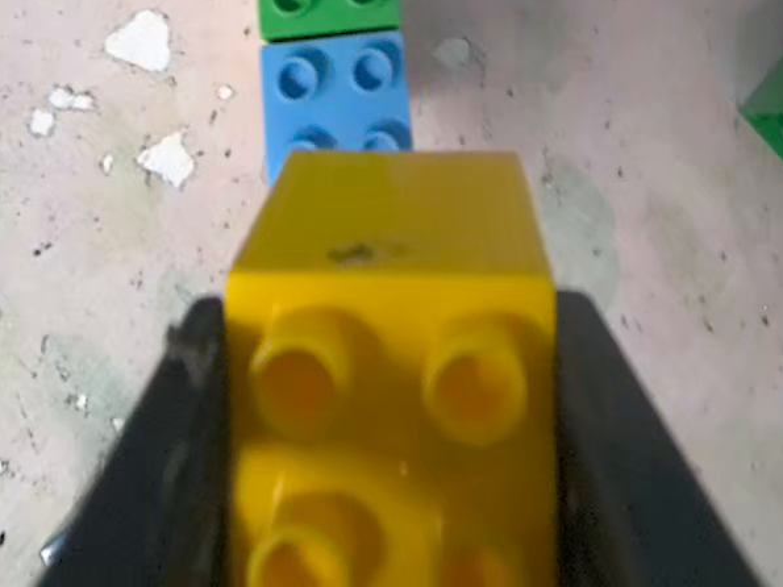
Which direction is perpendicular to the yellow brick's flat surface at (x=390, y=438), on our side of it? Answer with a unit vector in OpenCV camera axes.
[-0.01, 0.29, -0.96]
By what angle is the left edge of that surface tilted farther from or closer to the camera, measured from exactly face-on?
1° farther
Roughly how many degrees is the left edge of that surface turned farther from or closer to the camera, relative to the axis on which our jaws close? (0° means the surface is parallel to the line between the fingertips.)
2° farther
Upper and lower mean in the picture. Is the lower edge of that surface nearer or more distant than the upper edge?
more distant
